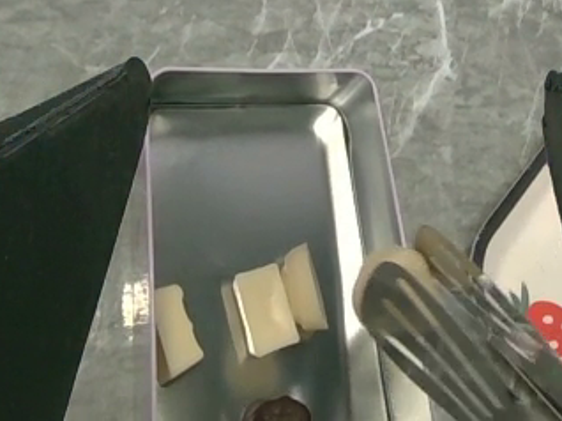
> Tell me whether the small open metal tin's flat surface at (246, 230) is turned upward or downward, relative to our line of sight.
up
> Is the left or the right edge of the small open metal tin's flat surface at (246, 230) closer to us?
the left edge
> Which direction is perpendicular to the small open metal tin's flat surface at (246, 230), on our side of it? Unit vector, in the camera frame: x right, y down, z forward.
x=0.27, y=-0.26, z=-0.93
